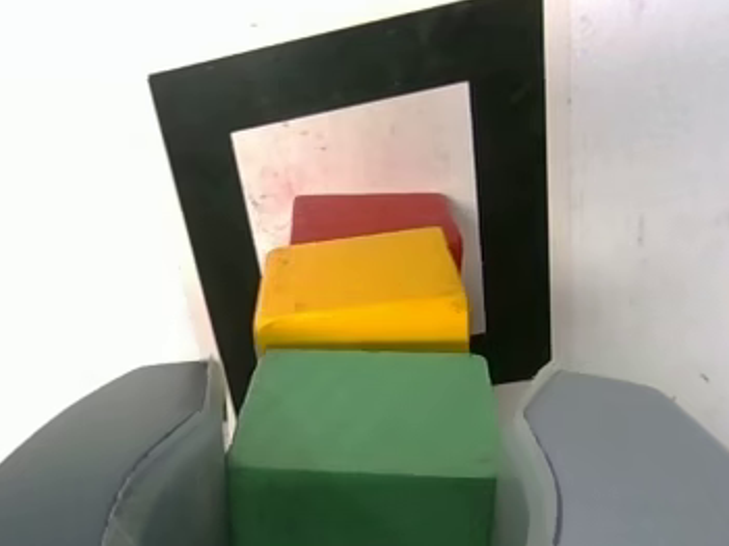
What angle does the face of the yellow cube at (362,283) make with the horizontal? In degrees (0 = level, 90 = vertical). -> 86°
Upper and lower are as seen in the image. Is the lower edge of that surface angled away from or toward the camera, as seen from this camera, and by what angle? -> Toward by 64°
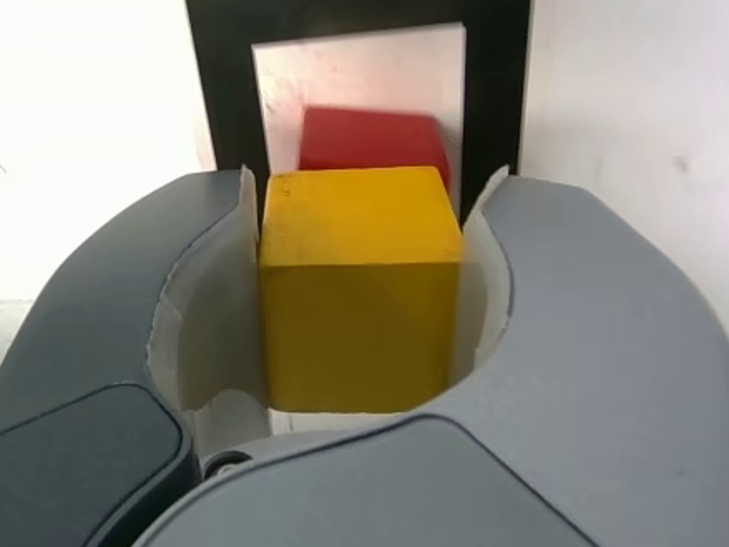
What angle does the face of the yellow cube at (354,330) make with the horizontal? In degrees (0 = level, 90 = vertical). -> 8°
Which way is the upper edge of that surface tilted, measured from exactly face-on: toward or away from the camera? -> Toward
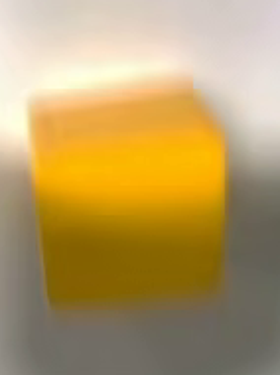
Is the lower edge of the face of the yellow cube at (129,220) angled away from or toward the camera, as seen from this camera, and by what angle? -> Away by 25°
